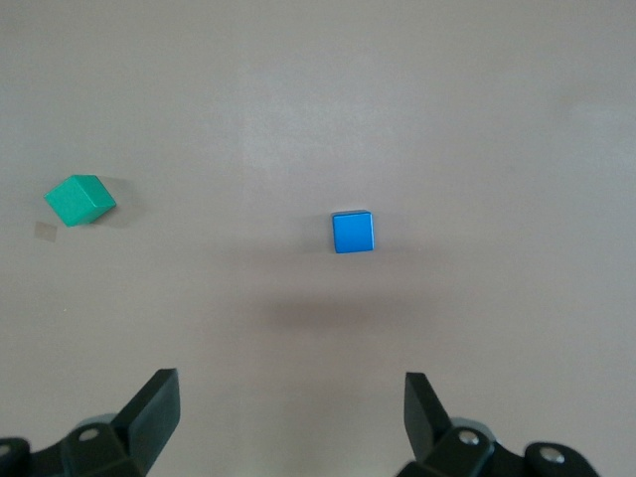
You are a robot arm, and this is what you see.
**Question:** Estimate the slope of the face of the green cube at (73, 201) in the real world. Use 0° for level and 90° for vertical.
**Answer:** 1°.

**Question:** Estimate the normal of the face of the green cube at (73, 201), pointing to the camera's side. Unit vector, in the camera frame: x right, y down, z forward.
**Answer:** [0.01, 0.16, -0.99]

